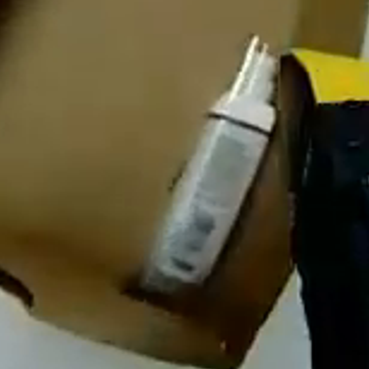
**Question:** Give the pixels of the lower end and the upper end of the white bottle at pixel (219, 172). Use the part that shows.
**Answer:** (162, 295) and (267, 42)

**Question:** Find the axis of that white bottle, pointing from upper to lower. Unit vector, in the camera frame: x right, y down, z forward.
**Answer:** x=-0.36, y=0.93, z=-0.10

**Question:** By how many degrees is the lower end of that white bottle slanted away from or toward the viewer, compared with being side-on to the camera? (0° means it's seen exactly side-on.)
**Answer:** 9° toward the viewer

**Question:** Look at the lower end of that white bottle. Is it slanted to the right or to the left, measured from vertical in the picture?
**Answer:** to the left

